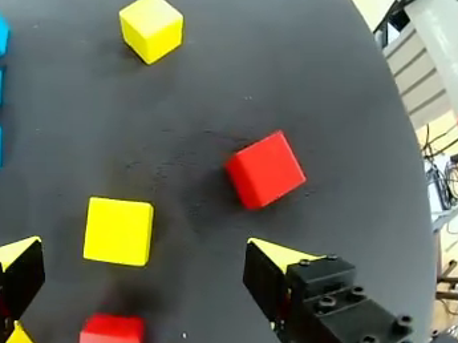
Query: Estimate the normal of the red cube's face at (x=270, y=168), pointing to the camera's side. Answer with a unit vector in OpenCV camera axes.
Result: (0.22, -0.20, -0.96)
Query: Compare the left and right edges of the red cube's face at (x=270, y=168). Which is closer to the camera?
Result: the left edge
